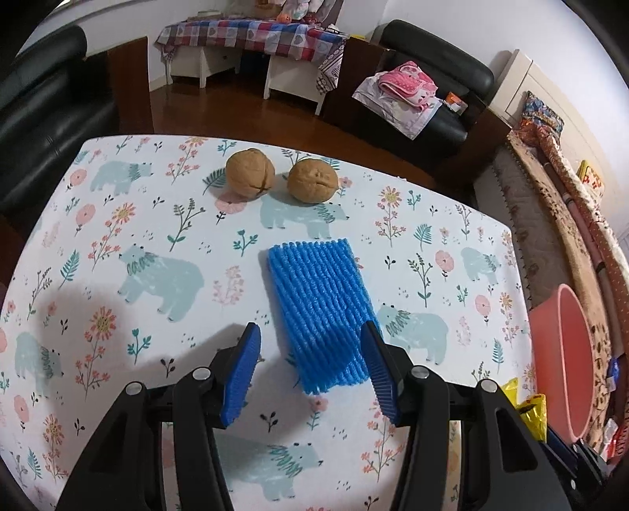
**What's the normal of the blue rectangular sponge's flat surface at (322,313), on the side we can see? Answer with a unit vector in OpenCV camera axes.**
x=0.25, y=-0.47, z=-0.84

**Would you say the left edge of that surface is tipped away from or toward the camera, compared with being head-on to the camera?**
Toward

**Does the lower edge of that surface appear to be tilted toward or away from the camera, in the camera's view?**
Toward

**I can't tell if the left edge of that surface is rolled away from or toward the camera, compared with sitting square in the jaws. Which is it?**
Toward

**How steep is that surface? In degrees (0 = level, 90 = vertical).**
2 degrees

